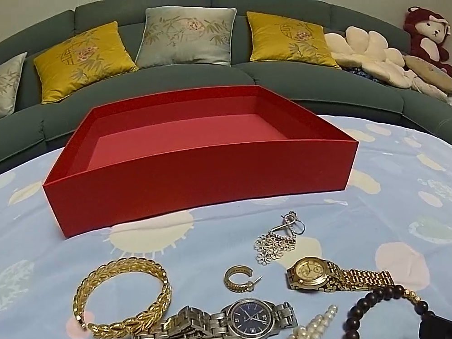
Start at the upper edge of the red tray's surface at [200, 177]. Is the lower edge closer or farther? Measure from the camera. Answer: Farther.
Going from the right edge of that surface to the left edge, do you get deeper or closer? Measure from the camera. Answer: Closer.
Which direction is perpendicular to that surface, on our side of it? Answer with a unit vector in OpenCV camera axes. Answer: x=0.25, y=0.45, z=-0.86
